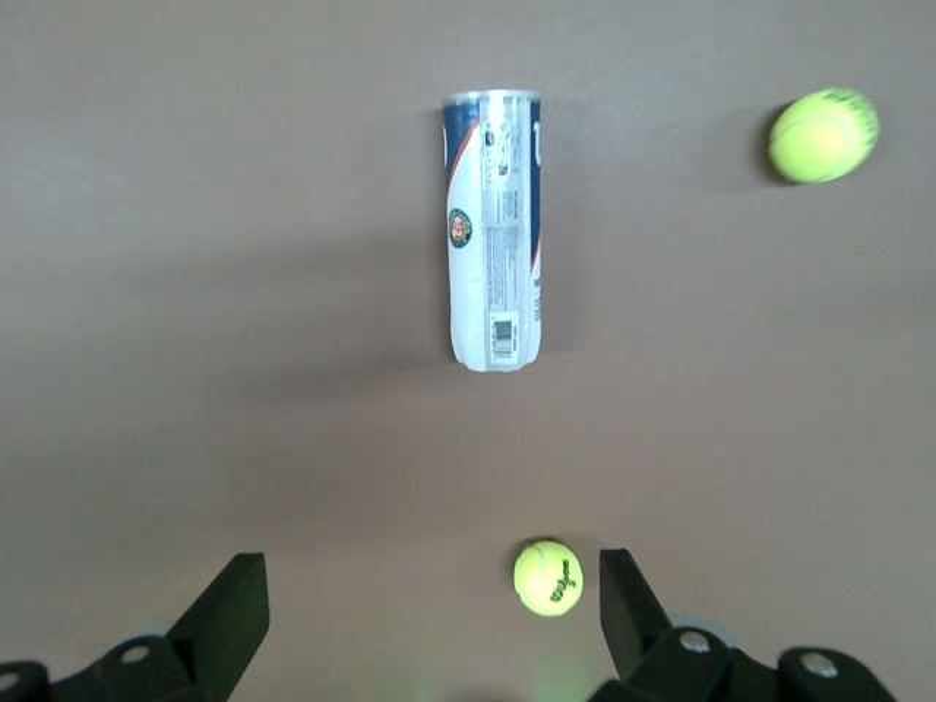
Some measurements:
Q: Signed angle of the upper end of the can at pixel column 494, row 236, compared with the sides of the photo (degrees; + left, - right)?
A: 1
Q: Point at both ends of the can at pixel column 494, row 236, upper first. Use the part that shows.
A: column 492, row 89 and column 495, row 371
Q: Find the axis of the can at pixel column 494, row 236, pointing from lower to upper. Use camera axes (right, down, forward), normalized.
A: x=-0.03, y=-0.95, z=-0.32
